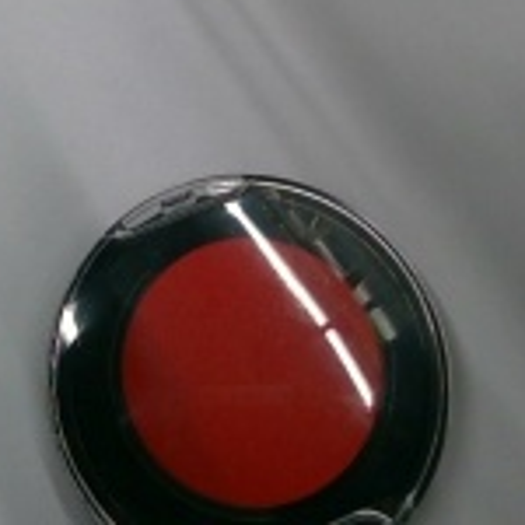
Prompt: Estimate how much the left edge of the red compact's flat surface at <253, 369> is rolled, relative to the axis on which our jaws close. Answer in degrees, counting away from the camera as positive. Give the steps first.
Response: Normal (right, down, forward): (0.07, -0.22, -0.97)
Line between the fingertips: (0.99, -0.01, 0.10)
Result: 2

